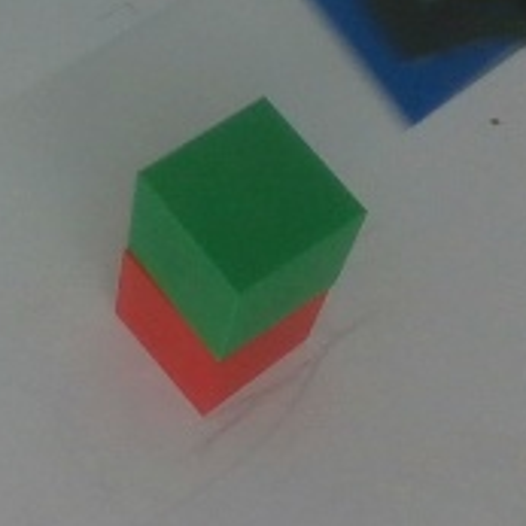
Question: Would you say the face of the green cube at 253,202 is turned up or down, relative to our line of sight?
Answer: Up.

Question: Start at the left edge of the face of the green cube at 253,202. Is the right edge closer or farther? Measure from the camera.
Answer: Farther.

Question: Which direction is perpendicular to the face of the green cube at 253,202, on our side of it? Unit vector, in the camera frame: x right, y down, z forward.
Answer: [0.14, -0.44, -0.89]

